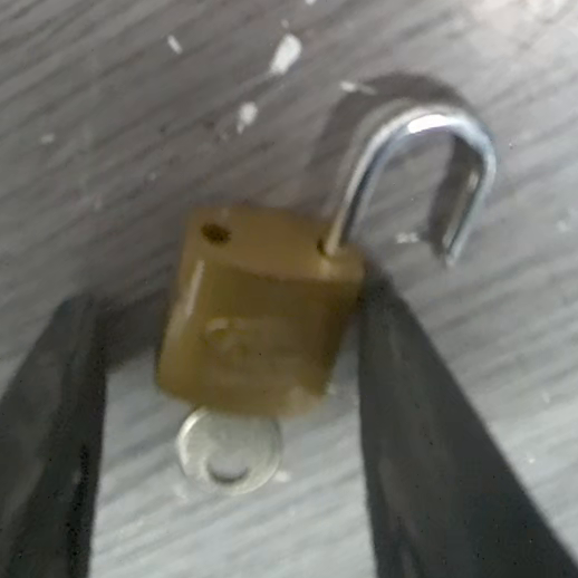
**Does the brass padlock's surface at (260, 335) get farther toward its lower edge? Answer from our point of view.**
Yes.

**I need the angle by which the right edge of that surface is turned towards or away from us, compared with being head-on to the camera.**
Away by 7 degrees.

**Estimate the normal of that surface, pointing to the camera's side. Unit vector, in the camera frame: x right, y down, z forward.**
(0.12, 0.64, -0.76)

